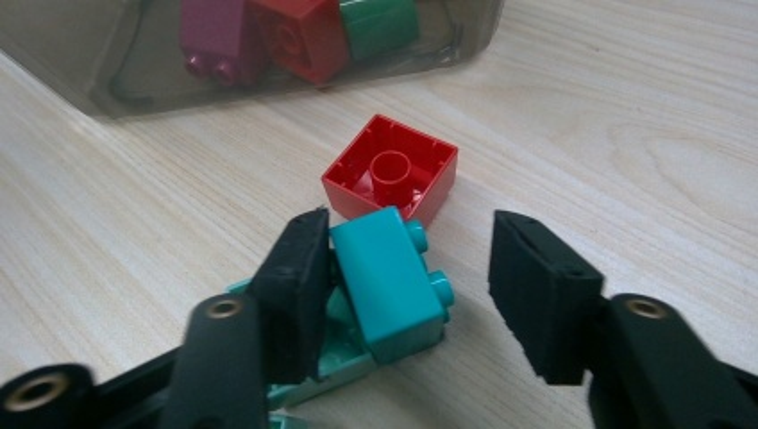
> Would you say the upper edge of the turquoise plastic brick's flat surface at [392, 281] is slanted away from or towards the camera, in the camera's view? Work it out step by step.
Normal (right, down, forward): x=-0.09, y=-0.53, z=-0.84
Result: Away
